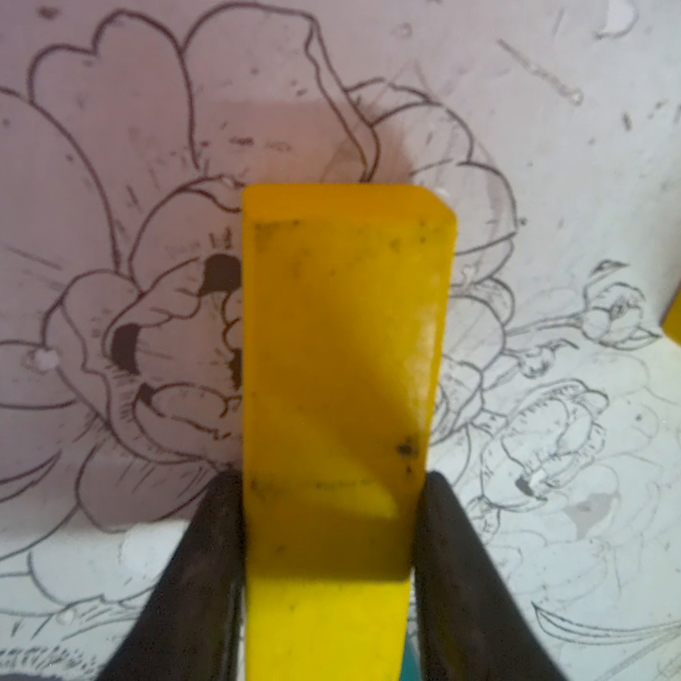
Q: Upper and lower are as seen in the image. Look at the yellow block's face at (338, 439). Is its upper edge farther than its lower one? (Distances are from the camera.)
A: no
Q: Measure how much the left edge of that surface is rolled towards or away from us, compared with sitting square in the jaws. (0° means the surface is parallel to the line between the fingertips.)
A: towards us by 6°
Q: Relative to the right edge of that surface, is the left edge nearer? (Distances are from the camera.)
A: yes
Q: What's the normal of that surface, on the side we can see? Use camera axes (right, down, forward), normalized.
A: [0.13, 0.52, -0.85]
